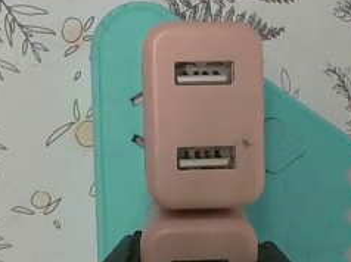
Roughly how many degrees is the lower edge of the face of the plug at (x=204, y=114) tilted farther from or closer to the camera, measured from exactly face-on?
4° closer to the camera

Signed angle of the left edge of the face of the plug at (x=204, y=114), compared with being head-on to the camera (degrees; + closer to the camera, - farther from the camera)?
6

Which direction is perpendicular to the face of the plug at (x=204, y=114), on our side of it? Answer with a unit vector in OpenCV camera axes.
[0.05, -0.05, -1.00]

